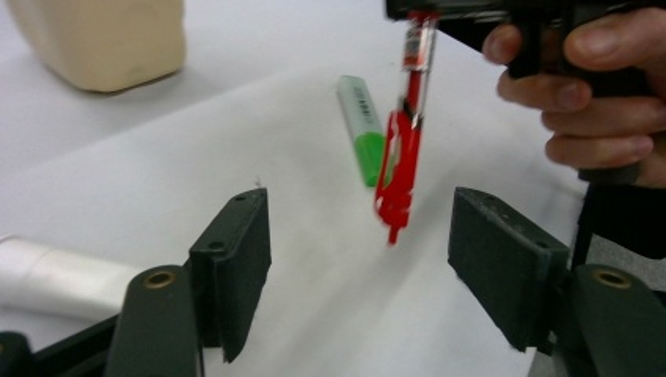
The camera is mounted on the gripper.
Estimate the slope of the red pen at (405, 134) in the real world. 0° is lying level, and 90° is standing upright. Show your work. Ends: upper (425, 11); lower (387, 243)
Axis, lower to upper (right, down, forward): [0.13, -0.98, -0.18]
Up: [0.24, -0.65, -0.72]
Result: 52 deg
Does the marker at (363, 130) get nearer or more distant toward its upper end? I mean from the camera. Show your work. Ends: upper (348, 74); lower (378, 185)
Axis, lower to upper (right, down, forward): [-0.12, -0.77, 0.63]
Result: More distant
